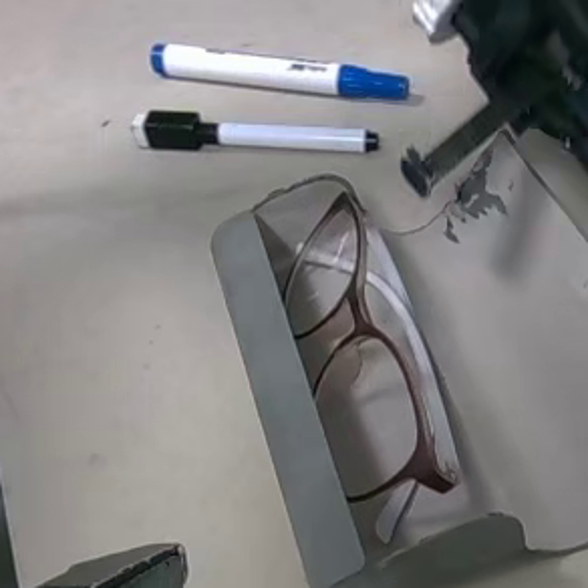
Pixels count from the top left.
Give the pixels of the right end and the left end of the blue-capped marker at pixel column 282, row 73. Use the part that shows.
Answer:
column 408, row 89 and column 152, row 58
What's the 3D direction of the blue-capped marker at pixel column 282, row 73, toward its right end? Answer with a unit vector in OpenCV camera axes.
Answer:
x=0.91, y=0.17, z=-0.37
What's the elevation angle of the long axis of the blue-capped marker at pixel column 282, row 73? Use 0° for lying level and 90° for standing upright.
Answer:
0°
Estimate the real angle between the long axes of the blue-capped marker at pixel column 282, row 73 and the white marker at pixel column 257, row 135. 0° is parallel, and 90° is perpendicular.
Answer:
11°
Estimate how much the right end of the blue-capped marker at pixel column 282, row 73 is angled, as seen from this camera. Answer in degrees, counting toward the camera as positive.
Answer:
25
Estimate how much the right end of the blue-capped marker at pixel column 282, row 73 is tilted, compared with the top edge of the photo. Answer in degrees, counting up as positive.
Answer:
-7
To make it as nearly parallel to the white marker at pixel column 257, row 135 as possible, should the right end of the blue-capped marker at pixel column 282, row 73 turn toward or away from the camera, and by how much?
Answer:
turn it 10° away from the camera
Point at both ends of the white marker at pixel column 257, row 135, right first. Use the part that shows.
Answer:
column 377, row 142 and column 132, row 128
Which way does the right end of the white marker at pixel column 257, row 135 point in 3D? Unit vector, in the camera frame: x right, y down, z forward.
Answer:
x=0.97, y=0.07, z=-0.22
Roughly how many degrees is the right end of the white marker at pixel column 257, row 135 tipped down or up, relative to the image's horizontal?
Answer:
3° down
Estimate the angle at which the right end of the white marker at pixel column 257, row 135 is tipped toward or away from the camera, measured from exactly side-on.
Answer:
16° toward
